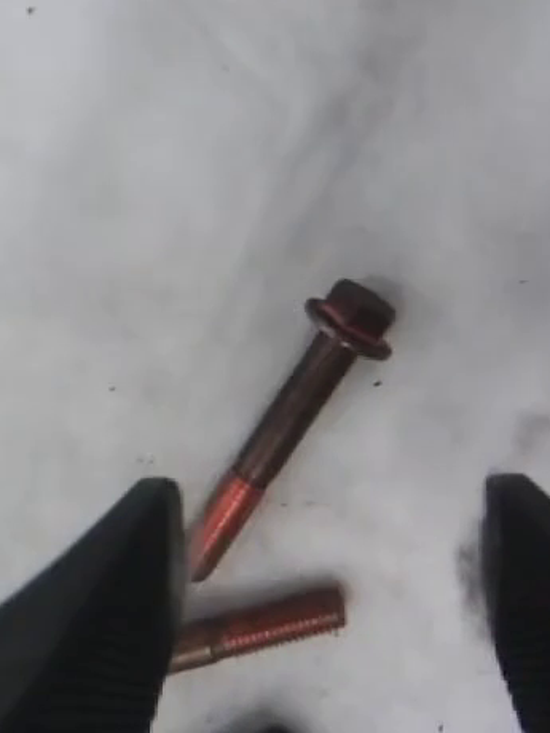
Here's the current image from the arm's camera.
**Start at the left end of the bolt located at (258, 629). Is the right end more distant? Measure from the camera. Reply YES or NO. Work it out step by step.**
Ends: right (345, 604); left (166, 654)
Axis, left to right (right, down, forward): [0.94, -0.28, -0.18]
Result: NO

